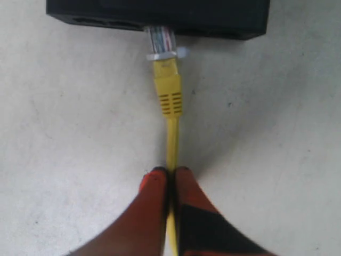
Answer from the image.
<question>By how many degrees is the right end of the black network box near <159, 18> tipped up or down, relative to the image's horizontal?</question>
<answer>2 deg down</answer>
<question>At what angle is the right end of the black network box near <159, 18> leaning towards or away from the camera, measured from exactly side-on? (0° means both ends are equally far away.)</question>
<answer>4 deg towards the camera</answer>
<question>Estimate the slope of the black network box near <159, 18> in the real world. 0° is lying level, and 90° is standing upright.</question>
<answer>3 deg</answer>
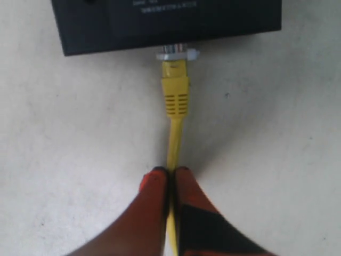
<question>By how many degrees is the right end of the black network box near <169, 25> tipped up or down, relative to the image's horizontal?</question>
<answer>4 deg up</answer>
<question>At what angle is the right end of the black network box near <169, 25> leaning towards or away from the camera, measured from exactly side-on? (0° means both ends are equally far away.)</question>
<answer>1 deg away from the camera</answer>
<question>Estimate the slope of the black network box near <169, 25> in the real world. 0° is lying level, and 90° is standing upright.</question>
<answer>1 deg</answer>
